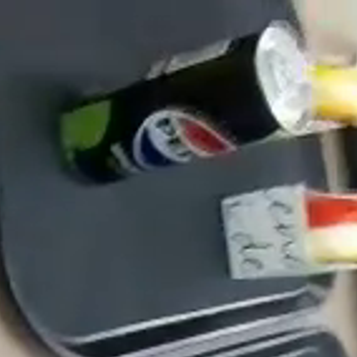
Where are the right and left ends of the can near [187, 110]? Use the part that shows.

[312, 69] and [64, 157]

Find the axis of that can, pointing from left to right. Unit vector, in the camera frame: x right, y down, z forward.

[0.83, -0.27, -0.49]

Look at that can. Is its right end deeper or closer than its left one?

closer

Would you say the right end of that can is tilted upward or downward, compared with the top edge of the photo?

up

